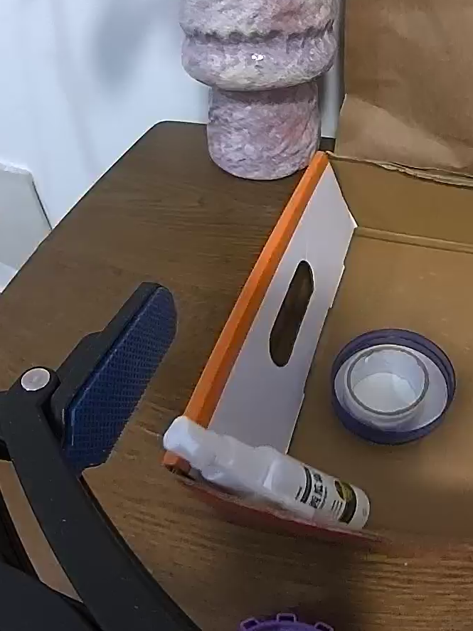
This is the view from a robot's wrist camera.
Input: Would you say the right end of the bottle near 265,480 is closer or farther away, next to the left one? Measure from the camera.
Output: farther away
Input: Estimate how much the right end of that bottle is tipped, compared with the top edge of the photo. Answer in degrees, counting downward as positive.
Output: 22
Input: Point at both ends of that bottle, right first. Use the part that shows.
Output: 370,515 and 166,431
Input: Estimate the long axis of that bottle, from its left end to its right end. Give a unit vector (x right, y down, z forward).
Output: [0.79, 0.54, 0.29]
